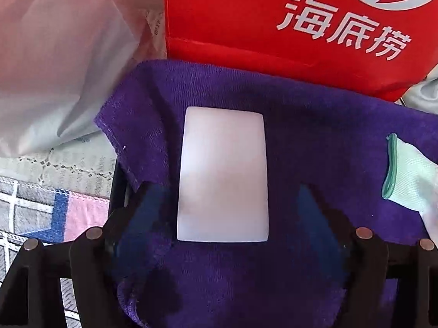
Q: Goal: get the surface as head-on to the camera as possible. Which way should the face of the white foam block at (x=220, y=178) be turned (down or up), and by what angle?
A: Turn it down by 13 degrees.
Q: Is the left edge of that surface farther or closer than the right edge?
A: Closer.
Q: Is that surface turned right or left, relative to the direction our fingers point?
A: Right.
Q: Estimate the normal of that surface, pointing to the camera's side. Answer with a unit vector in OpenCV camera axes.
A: x=0.15, y=-0.27, z=-0.95
